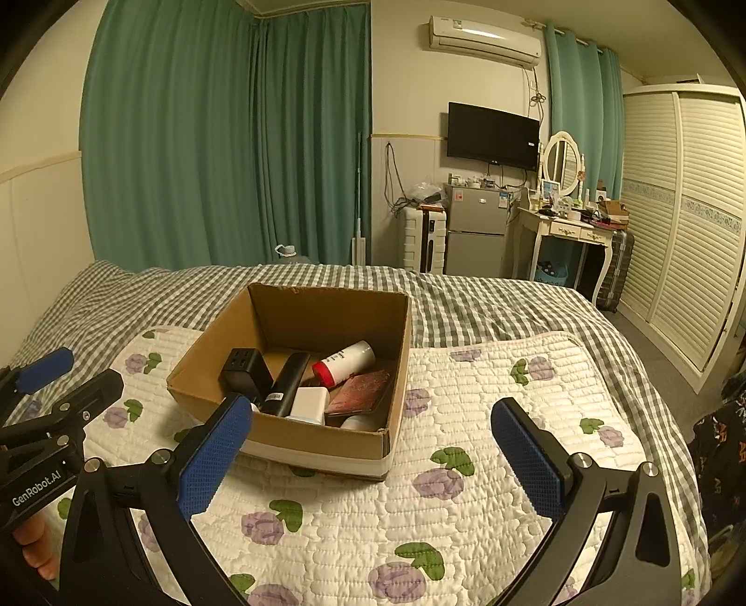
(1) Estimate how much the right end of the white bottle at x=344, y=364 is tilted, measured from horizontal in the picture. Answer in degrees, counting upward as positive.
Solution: 28
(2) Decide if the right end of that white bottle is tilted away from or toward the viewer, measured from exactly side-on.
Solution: Away.
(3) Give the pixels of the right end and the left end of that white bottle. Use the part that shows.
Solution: x=371, y=349 and x=317, y=378
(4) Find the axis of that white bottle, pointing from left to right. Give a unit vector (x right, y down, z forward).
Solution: [0.81, -0.38, 0.45]
